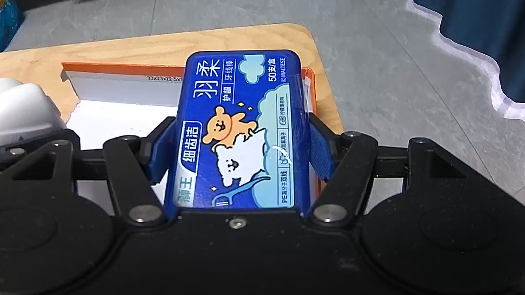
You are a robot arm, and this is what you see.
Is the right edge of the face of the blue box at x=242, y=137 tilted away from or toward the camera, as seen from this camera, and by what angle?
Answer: 4 degrees toward the camera
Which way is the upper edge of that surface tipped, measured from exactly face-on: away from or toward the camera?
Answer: away from the camera
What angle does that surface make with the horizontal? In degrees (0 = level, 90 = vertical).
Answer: 9 degrees
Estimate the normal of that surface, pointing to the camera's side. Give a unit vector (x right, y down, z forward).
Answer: x=-0.01, y=-0.40, z=-0.92
